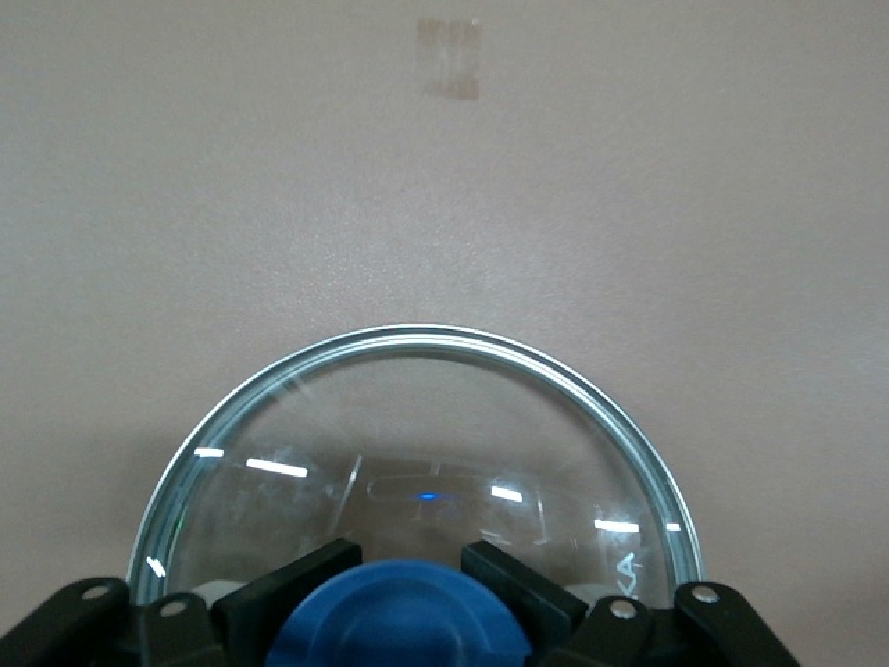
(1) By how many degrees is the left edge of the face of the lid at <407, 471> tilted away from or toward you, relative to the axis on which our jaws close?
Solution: 3 degrees toward.
